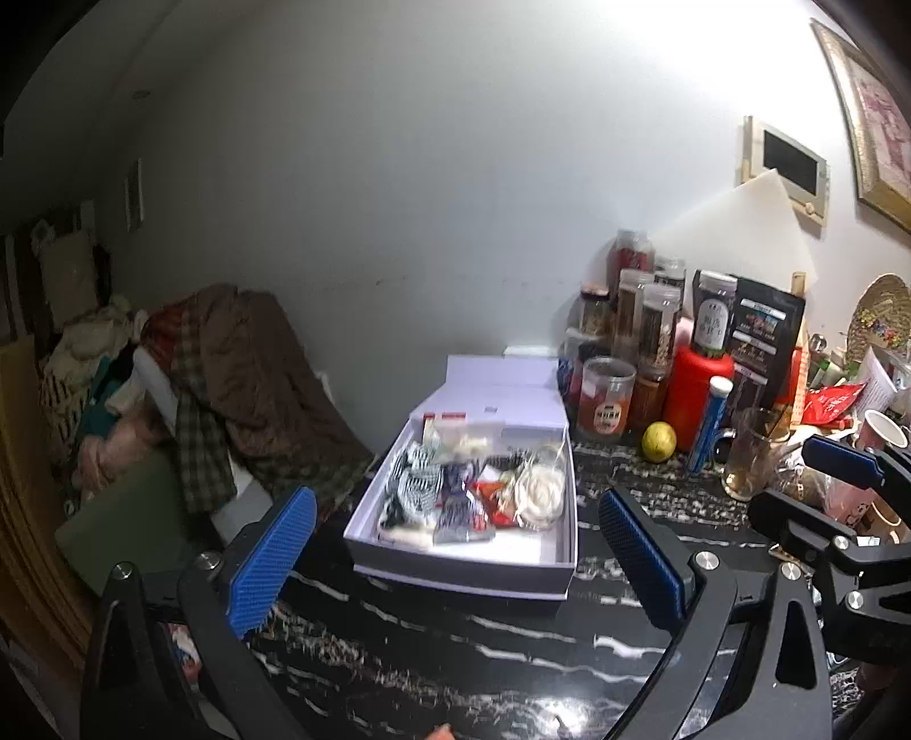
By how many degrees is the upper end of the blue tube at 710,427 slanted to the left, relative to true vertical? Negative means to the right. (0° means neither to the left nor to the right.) 1
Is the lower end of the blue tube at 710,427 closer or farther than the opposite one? farther
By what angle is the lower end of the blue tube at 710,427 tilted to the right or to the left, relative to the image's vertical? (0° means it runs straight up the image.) left by 18 deg
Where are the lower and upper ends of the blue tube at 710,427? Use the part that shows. 692,476 and 724,377
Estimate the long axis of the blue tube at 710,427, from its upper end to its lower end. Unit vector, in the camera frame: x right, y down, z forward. (0.07, 0.91, 0.41)
